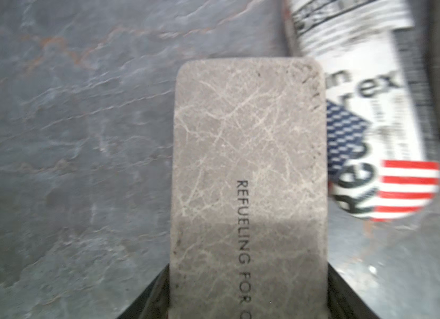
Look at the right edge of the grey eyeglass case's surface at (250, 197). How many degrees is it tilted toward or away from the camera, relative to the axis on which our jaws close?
3° toward the camera

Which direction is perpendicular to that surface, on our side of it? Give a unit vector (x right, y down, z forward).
[-0.21, -0.09, -0.97]

